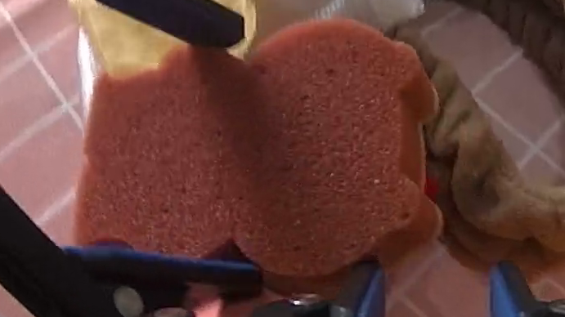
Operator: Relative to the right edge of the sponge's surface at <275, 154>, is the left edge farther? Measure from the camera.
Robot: yes
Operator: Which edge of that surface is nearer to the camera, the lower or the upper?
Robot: lower
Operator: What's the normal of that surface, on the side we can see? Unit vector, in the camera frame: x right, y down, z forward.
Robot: x=-0.39, y=-0.32, z=-0.86
